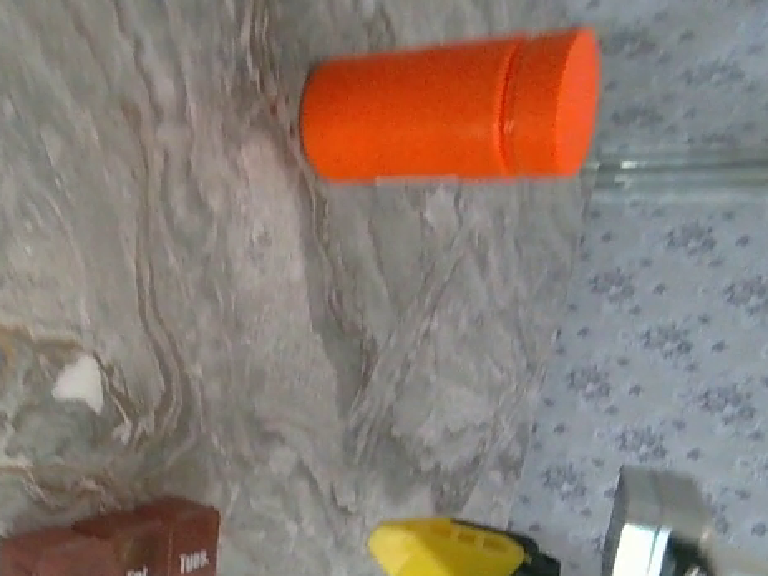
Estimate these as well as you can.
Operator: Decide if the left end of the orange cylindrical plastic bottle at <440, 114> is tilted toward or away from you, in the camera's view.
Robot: away
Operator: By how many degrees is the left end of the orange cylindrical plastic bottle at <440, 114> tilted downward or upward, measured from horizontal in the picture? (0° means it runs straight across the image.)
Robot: 6° down
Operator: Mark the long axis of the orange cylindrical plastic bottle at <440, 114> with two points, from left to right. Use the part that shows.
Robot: <300, 129> and <597, 98>
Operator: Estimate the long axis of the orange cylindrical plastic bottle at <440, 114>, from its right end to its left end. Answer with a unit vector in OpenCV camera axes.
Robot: [-0.87, -0.08, 0.48]
